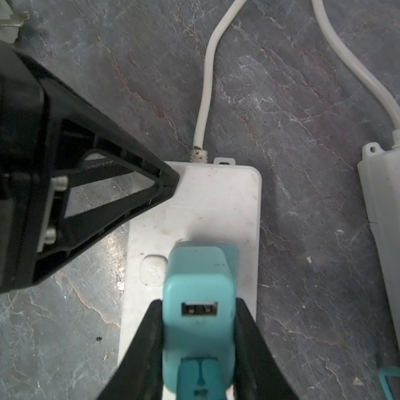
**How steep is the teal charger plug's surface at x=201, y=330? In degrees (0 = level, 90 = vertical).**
7°

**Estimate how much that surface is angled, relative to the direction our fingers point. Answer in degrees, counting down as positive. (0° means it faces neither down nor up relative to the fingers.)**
-34

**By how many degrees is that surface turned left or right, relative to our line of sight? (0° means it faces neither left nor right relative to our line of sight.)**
right by 4°

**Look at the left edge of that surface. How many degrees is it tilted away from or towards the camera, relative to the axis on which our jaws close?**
towards by 2°

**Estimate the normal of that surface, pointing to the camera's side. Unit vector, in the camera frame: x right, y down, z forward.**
x=0.05, y=-0.06, z=-1.00

